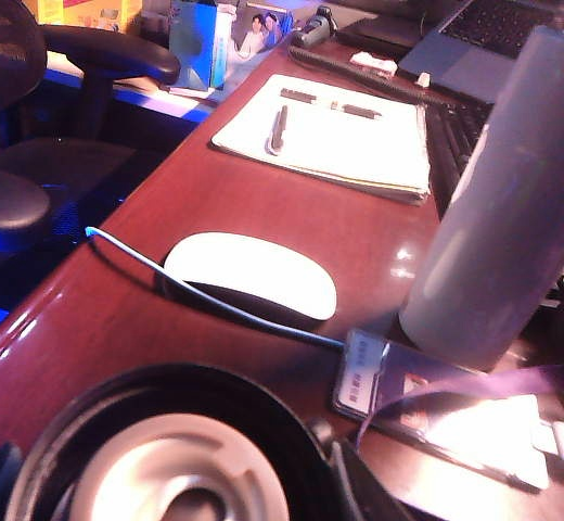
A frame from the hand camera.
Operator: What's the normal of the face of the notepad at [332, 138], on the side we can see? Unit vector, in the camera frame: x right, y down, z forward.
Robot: [0.21, -0.80, -0.57]
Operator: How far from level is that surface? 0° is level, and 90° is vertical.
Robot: 1 degree
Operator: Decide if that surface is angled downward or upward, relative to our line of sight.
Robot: up
